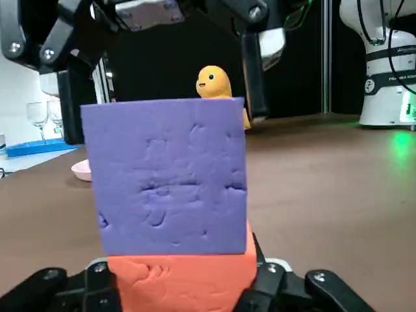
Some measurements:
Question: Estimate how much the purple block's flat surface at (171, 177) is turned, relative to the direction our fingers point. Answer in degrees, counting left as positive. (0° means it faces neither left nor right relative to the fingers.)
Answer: 0

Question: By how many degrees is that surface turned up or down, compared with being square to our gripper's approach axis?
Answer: down by 4°

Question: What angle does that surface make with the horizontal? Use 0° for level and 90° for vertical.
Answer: 89°

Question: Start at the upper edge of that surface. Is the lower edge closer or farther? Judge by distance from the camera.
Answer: farther

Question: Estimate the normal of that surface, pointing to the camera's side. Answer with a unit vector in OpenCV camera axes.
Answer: (-0.01, 0.19, -0.98)

